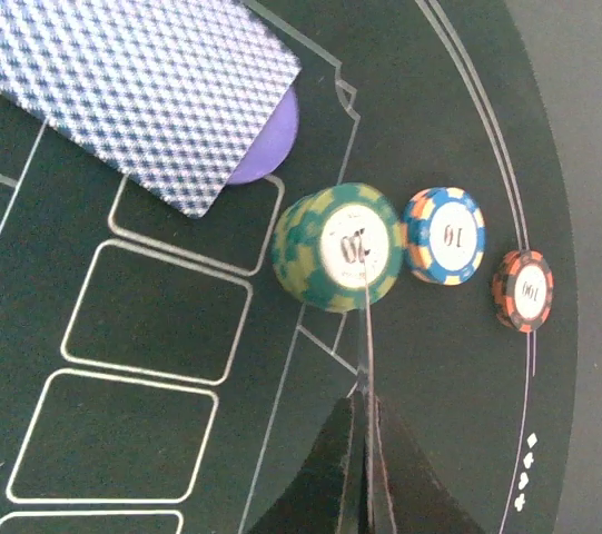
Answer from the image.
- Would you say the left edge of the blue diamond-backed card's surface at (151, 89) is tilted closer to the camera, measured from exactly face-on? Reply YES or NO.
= YES
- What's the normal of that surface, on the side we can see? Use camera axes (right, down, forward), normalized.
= [0.45, 0.02, -0.89]
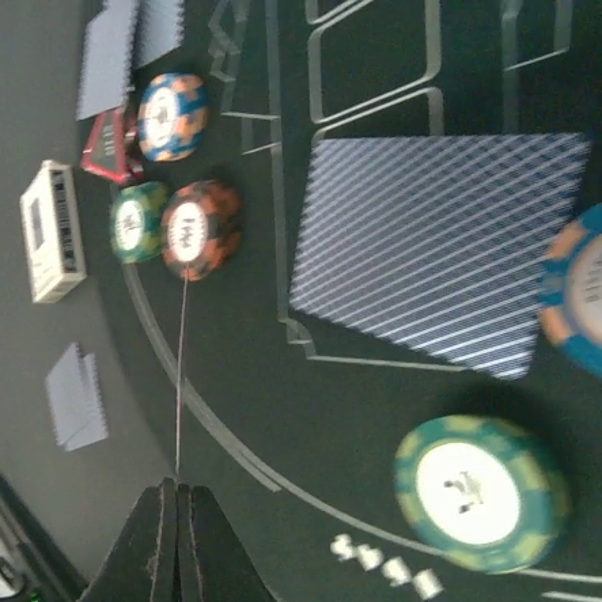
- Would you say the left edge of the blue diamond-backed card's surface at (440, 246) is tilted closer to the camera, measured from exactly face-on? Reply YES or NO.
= NO
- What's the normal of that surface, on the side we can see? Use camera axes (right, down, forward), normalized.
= [-0.70, 0.03, -0.71]
